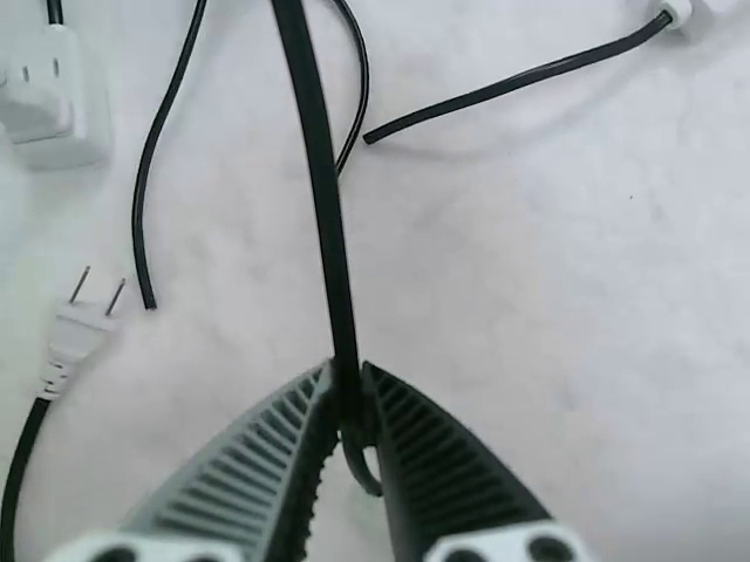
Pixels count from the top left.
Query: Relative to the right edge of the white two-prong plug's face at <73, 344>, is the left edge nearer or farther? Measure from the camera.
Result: farther
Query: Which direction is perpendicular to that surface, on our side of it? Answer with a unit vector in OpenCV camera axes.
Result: [-0.11, -0.18, -0.98]
